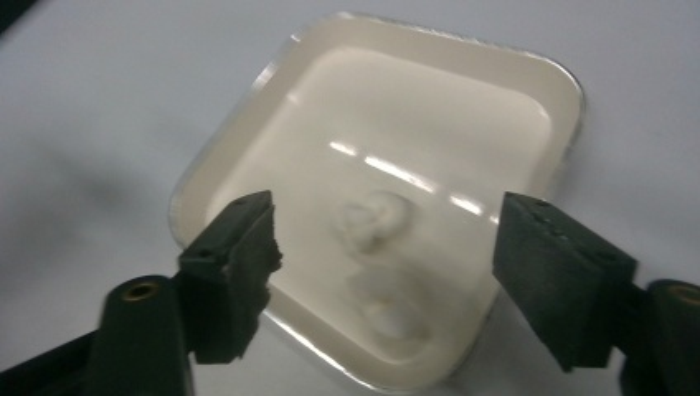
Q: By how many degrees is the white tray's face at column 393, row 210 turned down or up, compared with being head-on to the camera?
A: up by 23°
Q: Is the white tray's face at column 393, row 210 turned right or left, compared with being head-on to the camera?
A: left
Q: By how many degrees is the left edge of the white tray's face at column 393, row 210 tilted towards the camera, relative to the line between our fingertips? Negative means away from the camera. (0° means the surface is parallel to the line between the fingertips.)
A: -17
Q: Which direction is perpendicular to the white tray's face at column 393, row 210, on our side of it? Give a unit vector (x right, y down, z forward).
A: [-0.28, -0.41, -0.86]
